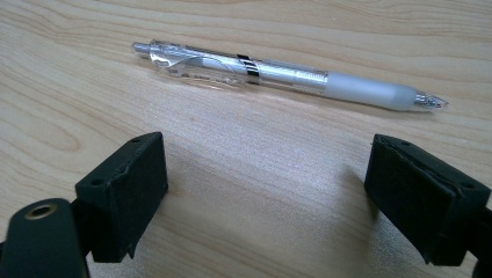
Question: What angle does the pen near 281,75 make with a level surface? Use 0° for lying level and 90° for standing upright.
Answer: 0 degrees.

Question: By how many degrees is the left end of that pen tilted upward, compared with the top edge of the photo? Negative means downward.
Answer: 10

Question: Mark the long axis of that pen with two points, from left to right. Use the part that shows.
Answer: 132,50 and 447,104

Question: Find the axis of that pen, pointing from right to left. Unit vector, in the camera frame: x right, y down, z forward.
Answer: [-0.98, -0.19, 0.09]

